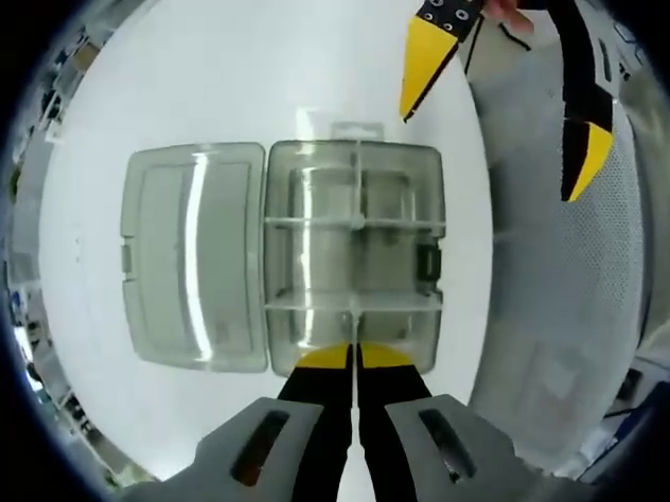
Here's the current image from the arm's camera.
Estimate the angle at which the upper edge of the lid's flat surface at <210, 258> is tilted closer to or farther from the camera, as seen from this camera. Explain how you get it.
Normal (right, down, forward): [0.26, 0.02, -0.97]
Result: closer to the camera by 4°
